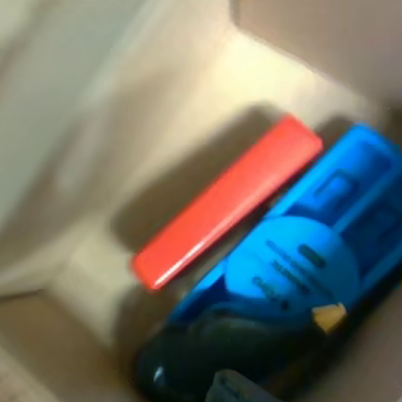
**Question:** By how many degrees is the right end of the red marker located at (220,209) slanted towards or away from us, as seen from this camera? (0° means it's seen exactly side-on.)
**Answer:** 7° away

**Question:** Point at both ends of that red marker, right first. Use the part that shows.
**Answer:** (310,129) and (139,278)

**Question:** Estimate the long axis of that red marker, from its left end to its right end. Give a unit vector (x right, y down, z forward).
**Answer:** x=0.73, y=-0.68, z=0.11

